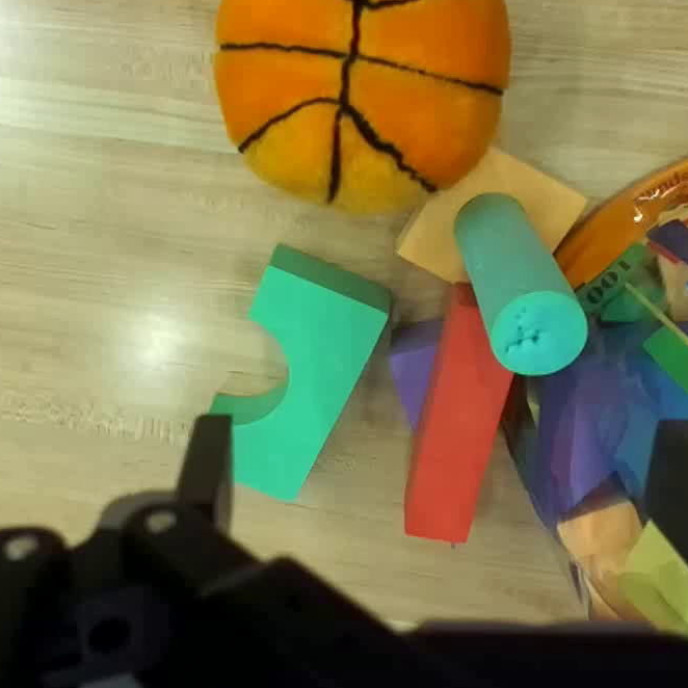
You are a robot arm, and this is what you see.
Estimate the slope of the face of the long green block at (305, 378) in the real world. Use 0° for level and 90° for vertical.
3 deg
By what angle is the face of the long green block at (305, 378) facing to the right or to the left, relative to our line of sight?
6 deg to the left
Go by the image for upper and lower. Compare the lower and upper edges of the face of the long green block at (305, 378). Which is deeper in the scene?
The lower edge
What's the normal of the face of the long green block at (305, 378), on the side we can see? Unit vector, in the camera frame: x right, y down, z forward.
[-0.04, 0.42, -0.91]
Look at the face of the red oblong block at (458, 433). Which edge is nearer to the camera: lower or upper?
The upper edge
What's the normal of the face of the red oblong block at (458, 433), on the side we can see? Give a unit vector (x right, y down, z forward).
[-0.11, 0.41, -0.91]
